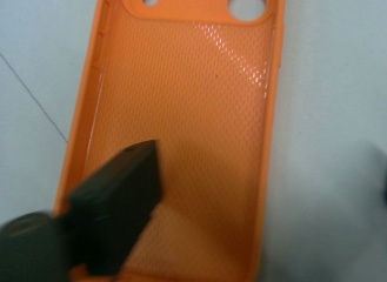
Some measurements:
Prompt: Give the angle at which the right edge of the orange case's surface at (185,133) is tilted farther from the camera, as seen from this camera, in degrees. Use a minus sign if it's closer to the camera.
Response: -16

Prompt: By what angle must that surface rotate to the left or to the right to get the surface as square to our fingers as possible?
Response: Turn it 3 deg to the right.

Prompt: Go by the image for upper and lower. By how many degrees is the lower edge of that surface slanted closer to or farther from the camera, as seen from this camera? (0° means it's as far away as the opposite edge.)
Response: 12 deg closer to the camera.

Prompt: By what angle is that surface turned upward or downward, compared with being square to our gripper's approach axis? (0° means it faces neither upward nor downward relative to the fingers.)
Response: 28 deg upward.

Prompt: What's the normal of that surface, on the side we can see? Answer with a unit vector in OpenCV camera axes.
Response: (-0.24, -0.18, -0.95)

